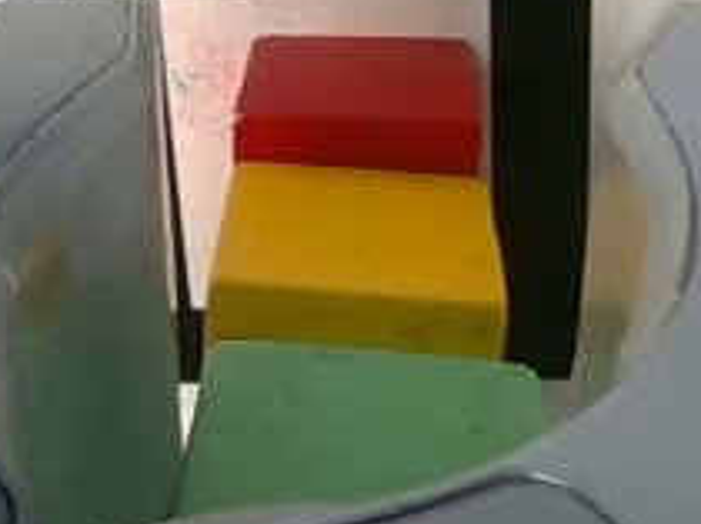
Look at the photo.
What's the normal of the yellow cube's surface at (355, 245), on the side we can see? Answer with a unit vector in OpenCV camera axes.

(0.08, -0.81, -0.58)

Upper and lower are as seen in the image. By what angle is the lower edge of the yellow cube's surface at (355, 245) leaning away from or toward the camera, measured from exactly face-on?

55 deg toward

